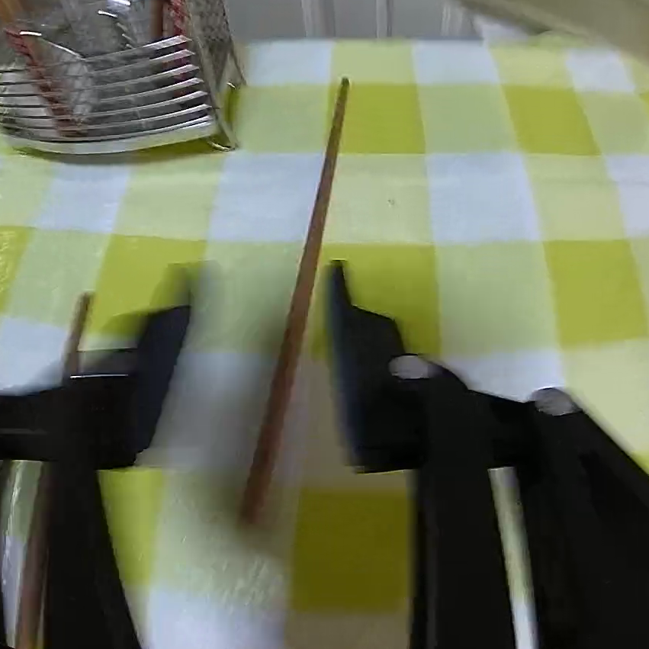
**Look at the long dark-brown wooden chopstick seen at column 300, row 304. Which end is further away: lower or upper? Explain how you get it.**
Ends: upper column 345, row 78; lower column 249, row 525
Axis, lower to upper (right, down, forward): [0.17, -0.93, 0.31]
Result: upper

